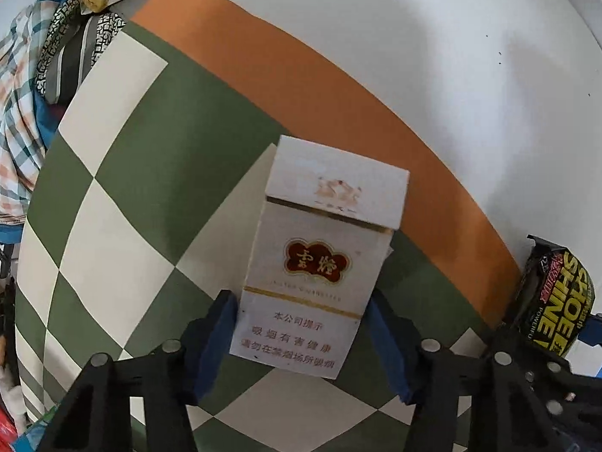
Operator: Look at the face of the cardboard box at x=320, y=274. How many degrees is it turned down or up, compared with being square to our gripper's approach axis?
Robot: 8 degrees up.
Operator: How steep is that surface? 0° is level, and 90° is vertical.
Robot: 1 degree.
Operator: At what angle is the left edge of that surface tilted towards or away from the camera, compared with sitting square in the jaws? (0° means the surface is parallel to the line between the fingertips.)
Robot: 3 degrees away.
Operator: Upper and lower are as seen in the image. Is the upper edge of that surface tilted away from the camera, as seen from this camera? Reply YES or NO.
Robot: NO
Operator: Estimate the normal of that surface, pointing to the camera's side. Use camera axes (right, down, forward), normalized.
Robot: [-0.03, 0.12, -0.99]
